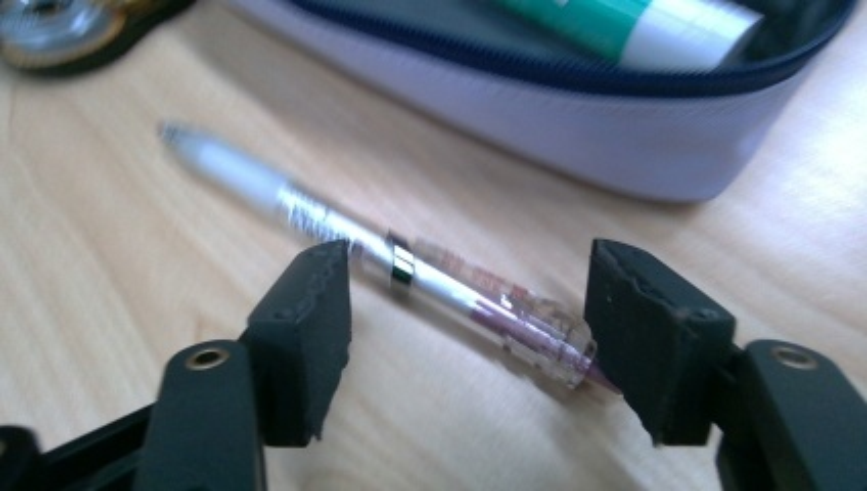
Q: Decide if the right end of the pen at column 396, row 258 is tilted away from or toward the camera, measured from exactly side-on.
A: toward the camera
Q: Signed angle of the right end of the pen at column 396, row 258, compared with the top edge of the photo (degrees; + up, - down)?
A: -27
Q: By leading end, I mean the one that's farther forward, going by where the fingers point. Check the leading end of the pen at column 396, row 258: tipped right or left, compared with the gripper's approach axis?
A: left
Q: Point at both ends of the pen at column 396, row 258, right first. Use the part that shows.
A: column 621, row 375 and column 157, row 134
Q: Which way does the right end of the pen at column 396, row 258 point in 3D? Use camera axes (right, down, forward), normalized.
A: x=0.86, y=0.43, z=-0.27
